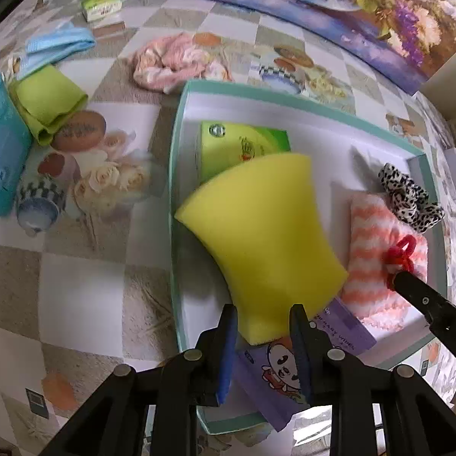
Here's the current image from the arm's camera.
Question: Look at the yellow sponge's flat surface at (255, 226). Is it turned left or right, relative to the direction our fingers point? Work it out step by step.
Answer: Normal (right, down, forward): (0.12, 0.01, -0.99)
Fingers: (0.13, -0.17, 0.98)
Result: Right

